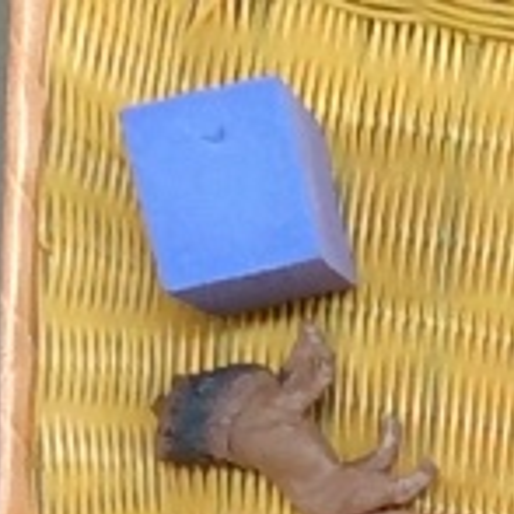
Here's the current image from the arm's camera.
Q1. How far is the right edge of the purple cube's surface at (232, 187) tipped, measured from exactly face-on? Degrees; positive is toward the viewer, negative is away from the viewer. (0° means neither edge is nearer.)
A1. 17

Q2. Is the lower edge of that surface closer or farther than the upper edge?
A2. closer

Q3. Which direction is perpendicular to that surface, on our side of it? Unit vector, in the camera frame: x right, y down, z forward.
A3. (-0.28, -0.15, -0.95)

